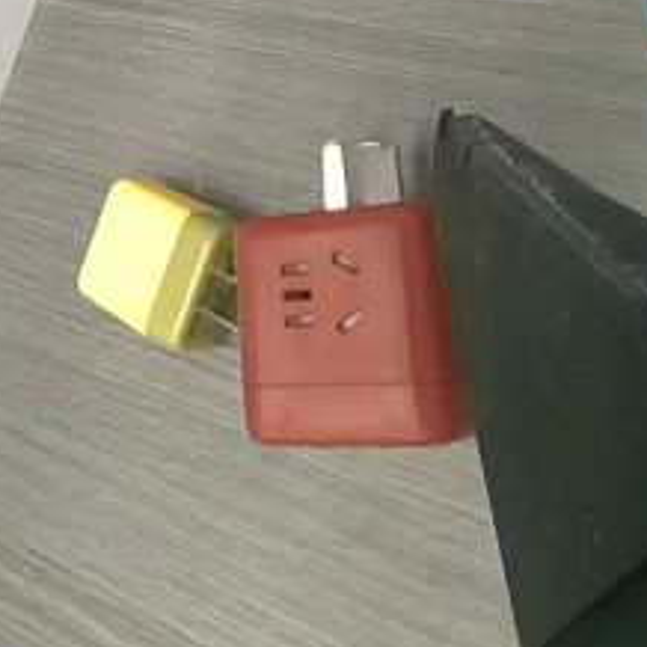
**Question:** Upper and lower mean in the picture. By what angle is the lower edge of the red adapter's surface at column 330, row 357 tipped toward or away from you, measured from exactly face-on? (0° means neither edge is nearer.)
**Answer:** away by 3°

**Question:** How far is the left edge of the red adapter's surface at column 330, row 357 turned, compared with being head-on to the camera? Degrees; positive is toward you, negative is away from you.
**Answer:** -27

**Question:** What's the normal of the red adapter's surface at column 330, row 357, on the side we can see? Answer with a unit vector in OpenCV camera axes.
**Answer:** x=-0.45, y=0.02, z=-0.89

